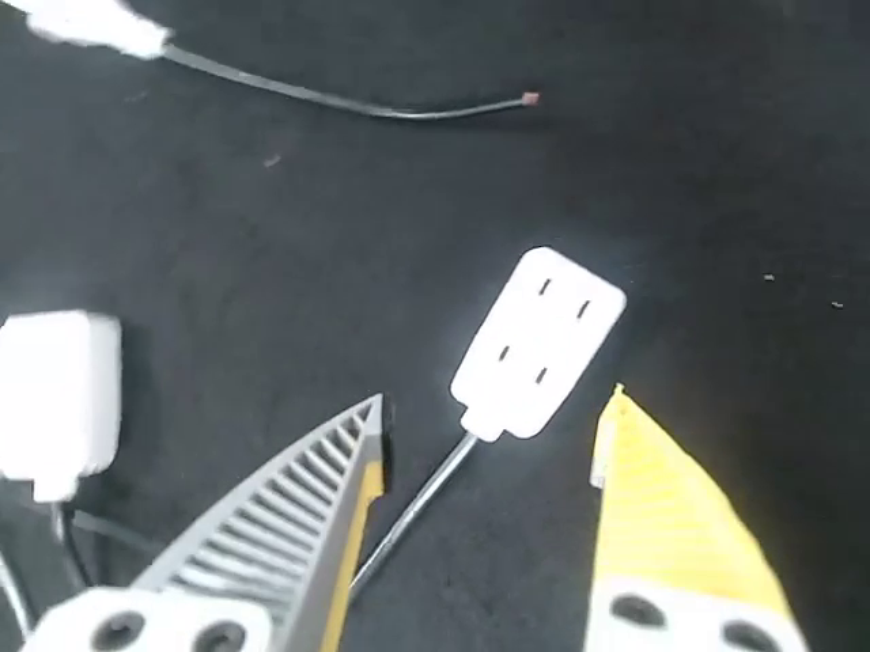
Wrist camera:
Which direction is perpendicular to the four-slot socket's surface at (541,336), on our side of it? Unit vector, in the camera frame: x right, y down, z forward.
x=-0.17, y=0.01, z=-0.99
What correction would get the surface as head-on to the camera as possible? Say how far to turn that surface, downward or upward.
Turn it 2° upward
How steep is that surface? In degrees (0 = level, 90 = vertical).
4°
